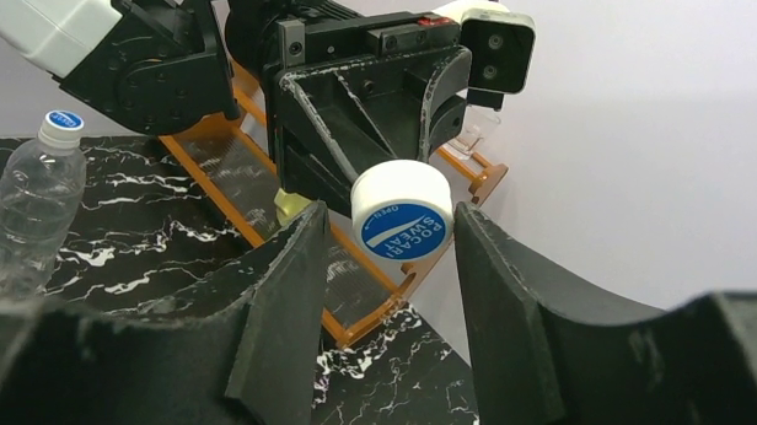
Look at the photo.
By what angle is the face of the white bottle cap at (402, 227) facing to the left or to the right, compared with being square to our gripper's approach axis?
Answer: 0 degrees.
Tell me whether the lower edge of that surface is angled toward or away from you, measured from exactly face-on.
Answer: Away from me.
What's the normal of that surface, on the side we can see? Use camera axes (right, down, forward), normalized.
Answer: (-0.02, 0.71, -0.70)
